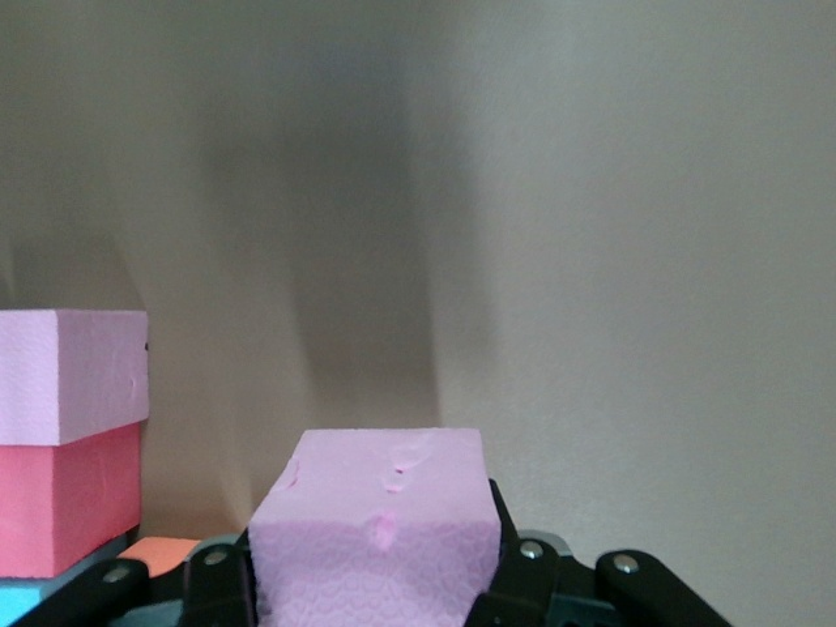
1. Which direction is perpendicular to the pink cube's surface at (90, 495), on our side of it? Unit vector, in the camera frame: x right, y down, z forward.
[1.00, -0.01, -0.10]
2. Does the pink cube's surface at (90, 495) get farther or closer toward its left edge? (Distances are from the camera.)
Closer.
